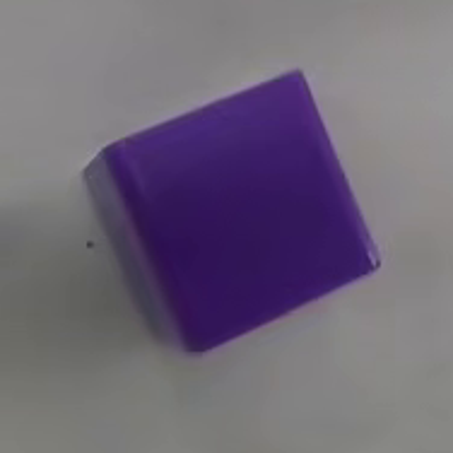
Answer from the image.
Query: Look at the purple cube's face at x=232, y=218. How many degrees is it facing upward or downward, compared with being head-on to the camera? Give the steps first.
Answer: Normal (right, down, forward): x=0.22, y=-0.04, z=-0.97
Result: Up by 3 degrees
